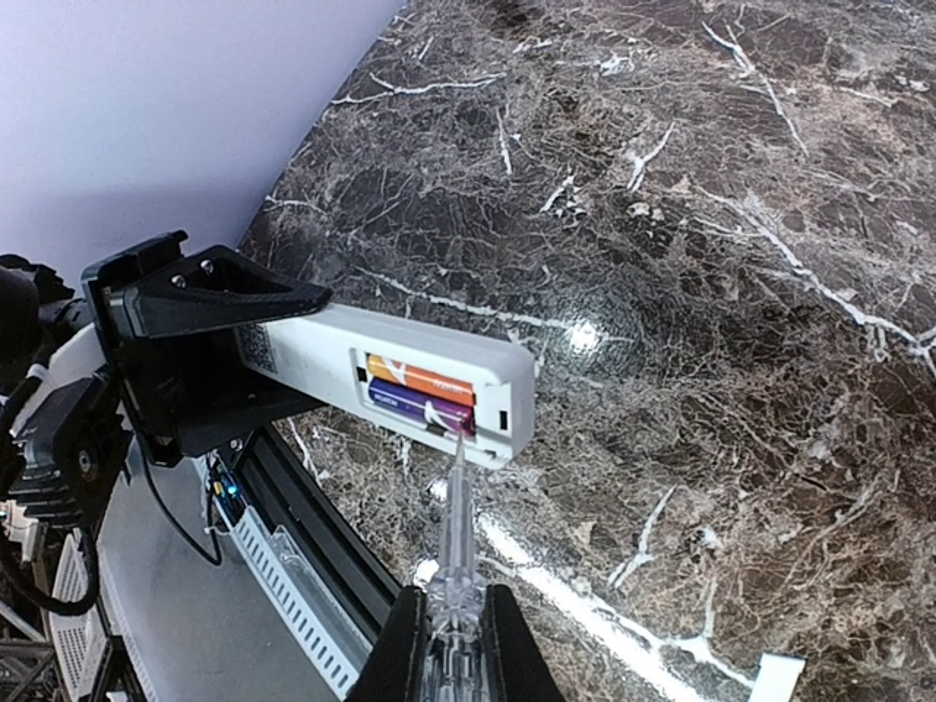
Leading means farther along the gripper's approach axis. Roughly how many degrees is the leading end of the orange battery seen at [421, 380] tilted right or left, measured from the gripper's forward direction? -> 55° left
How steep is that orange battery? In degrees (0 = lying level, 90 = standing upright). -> 4°
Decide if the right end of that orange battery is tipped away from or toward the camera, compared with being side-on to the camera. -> Toward
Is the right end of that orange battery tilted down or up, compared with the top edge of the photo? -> Down
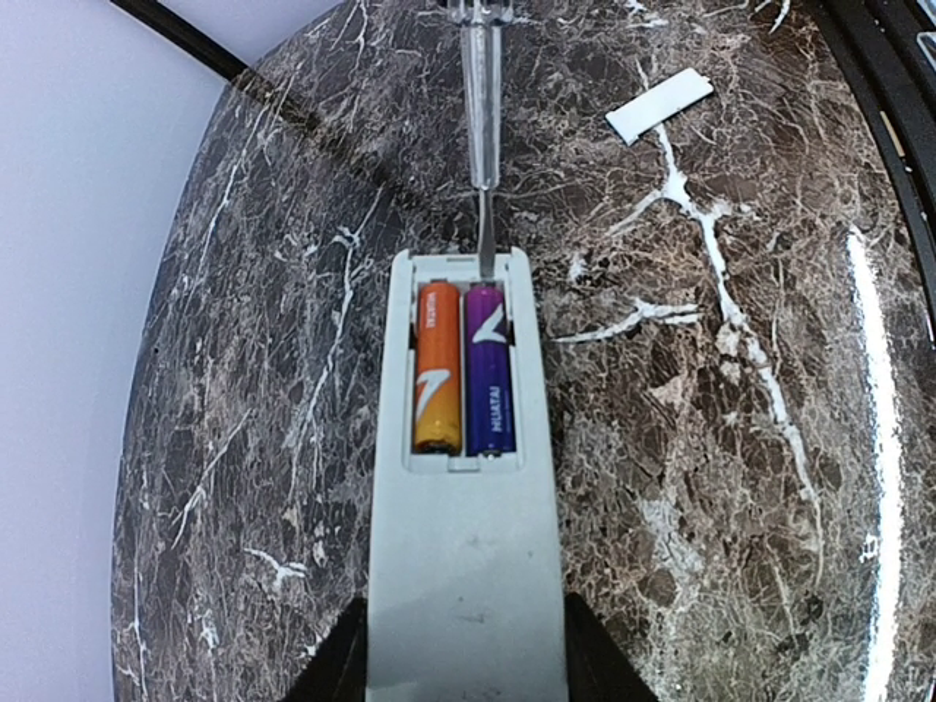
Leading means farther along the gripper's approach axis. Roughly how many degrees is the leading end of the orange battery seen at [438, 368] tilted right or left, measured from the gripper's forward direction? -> 0°
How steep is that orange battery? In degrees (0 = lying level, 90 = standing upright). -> 13°
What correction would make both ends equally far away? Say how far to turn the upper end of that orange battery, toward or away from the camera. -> Turn it 34° toward the camera
